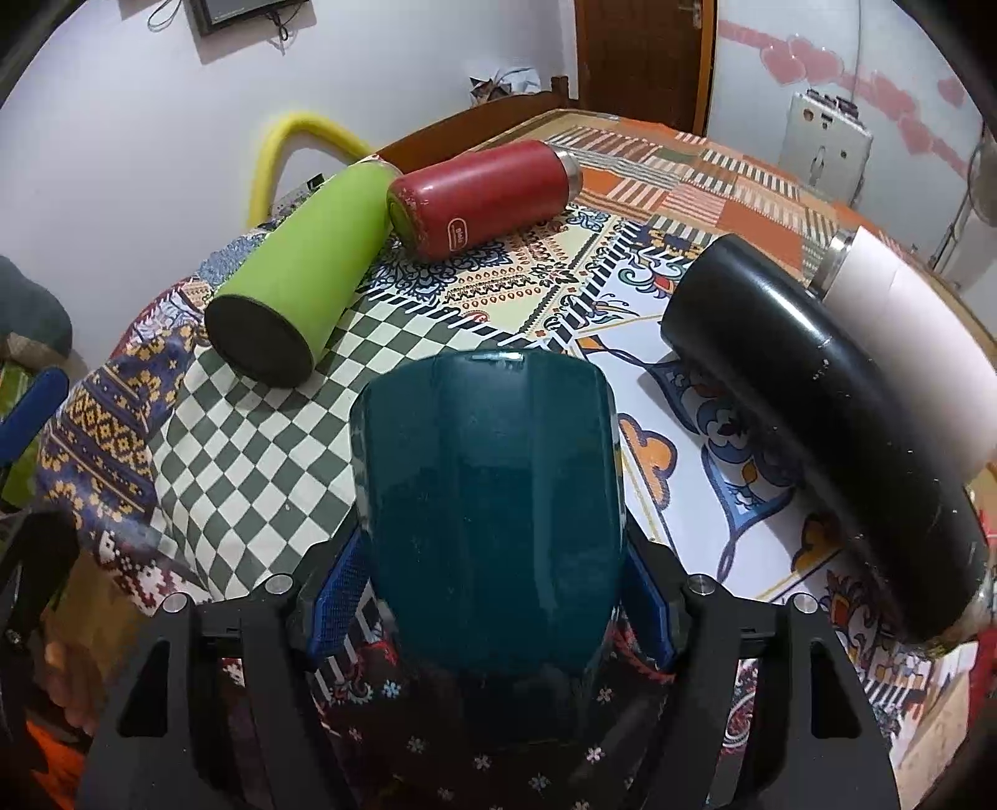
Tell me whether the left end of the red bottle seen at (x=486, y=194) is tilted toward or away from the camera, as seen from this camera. toward
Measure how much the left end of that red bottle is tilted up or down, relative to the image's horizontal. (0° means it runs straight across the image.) 19 degrees down
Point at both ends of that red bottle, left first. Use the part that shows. (x=395, y=230) and (x=580, y=167)
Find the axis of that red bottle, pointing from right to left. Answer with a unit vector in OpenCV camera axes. x=-0.84, y=0.49, z=-0.23
